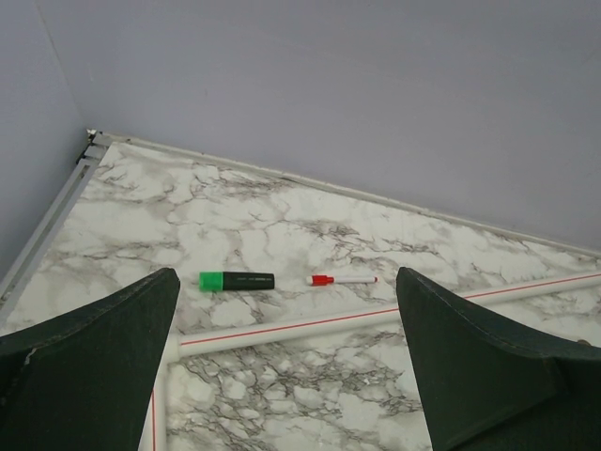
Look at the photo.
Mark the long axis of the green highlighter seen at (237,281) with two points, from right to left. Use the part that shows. (273,281) and (199,281)
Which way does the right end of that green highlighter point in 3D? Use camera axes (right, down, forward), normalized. [0.96, 0.04, 0.28]
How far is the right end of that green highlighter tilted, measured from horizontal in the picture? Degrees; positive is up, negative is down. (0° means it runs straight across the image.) 0
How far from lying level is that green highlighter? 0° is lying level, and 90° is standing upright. 4°
